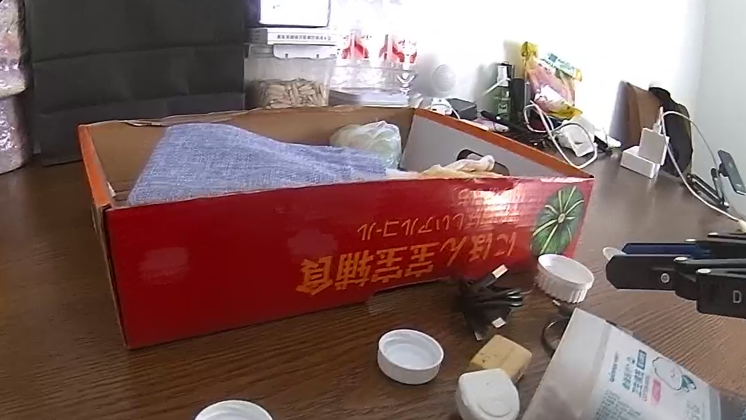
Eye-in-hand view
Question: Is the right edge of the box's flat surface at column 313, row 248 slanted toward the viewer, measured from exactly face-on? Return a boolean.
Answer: false

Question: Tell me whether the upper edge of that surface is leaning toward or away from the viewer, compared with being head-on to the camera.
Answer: toward

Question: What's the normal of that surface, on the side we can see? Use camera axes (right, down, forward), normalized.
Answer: [0.53, 0.38, -0.76]

